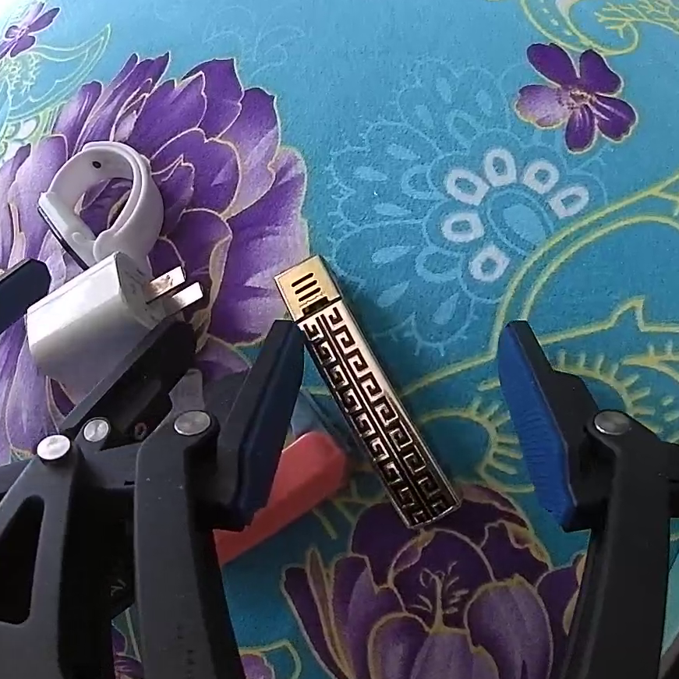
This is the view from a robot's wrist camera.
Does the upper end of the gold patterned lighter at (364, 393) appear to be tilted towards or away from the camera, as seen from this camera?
Away from the camera

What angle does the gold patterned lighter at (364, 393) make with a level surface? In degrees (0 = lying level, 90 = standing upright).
1 degree

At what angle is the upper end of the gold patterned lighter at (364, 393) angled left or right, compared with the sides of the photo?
Left by 30 degrees

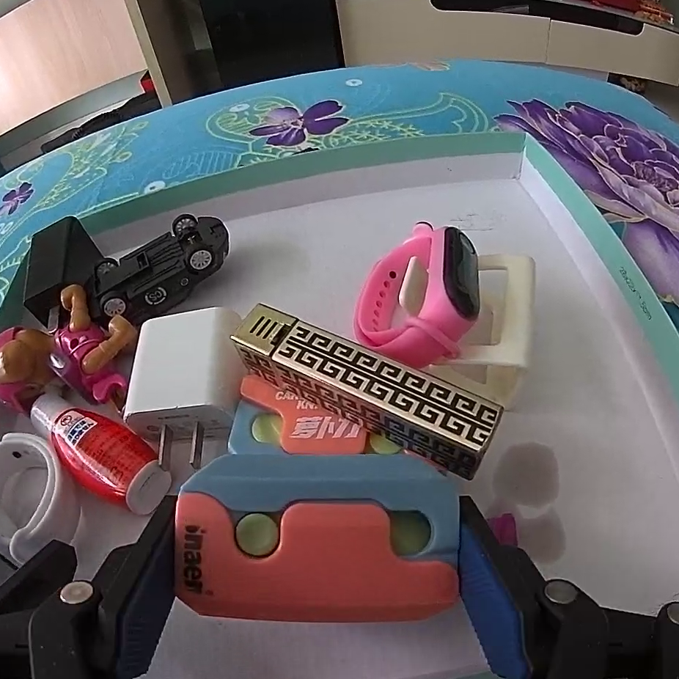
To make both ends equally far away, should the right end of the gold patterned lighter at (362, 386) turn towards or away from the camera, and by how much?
Turn it away from the camera by 18 degrees

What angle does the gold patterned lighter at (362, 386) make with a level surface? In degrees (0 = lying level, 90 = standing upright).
1 degree

